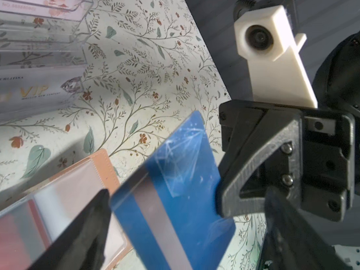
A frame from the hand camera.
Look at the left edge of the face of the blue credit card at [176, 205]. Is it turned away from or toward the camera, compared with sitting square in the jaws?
toward the camera
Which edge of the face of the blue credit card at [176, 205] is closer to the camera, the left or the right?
the left edge
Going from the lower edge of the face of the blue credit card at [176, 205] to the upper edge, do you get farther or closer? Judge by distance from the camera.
closer
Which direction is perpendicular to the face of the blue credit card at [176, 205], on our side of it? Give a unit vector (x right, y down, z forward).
x=0.70, y=0.17, z=-0.69
